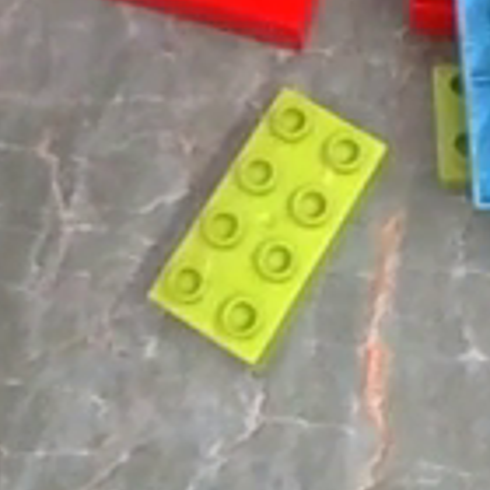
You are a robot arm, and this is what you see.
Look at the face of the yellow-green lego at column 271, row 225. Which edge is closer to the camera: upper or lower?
lower

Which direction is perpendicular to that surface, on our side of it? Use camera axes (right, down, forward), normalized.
x=-0.10, y=-0.20, z=-0.97

